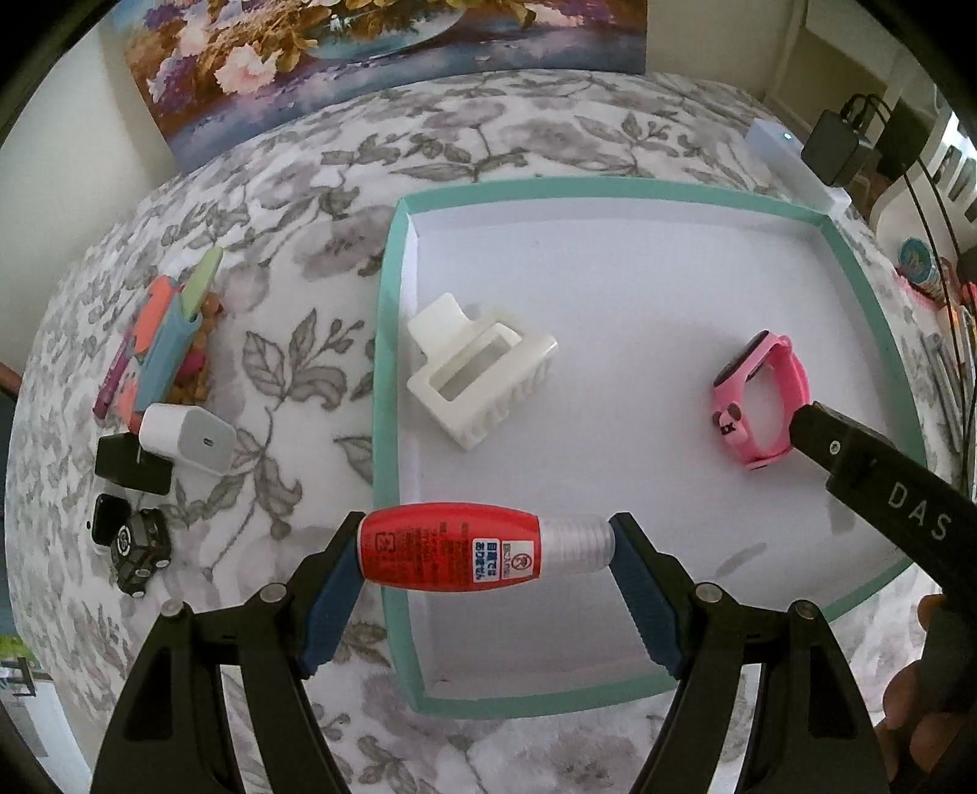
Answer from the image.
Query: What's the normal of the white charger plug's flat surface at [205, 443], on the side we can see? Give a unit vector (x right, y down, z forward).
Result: [0.99, 0.09, -0.11]
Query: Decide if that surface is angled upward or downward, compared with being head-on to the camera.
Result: Down.
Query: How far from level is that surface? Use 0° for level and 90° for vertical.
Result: 89 deg.
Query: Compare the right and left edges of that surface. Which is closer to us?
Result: Left.
